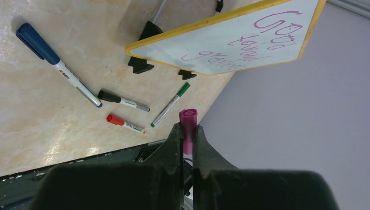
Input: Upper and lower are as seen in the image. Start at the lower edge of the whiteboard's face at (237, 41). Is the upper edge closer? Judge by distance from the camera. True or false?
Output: True.
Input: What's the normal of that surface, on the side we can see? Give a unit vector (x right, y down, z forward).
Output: (0.10, 0.99, -0.01)
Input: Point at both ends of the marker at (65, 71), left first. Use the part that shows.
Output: (18, 26) and (101, 106)
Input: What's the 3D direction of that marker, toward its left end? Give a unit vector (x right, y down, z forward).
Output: (-0.07, -0.45, -0.89)
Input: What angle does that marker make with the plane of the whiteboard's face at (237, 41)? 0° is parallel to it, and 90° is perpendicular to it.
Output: 26 degrees.
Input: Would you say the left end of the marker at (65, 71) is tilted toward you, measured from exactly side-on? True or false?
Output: True.
